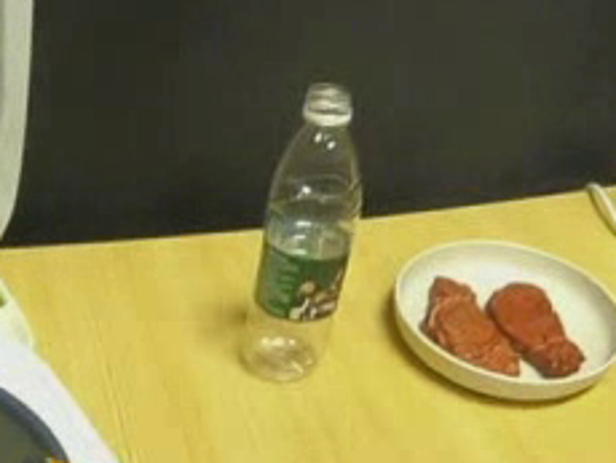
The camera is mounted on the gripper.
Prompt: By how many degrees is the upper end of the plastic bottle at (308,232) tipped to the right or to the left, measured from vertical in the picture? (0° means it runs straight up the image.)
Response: 11 degrees right

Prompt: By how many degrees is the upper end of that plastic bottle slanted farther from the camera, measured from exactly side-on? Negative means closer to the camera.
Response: -24

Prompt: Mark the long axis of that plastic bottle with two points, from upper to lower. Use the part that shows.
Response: (329,83) and (273,380)

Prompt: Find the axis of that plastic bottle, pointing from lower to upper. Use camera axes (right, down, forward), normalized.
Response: x=0.15, y=-0.91, z=-0.40

